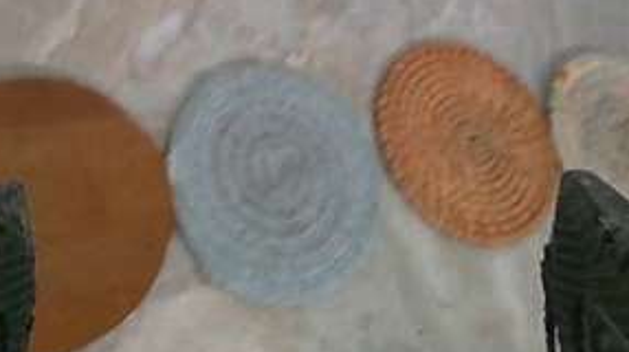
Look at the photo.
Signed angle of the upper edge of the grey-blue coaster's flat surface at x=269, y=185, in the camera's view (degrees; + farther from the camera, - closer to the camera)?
18
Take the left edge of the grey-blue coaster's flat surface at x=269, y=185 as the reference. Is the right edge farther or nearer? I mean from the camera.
Farther
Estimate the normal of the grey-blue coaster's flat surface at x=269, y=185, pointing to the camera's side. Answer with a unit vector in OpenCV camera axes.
[0.43, -0.30, -0.85]
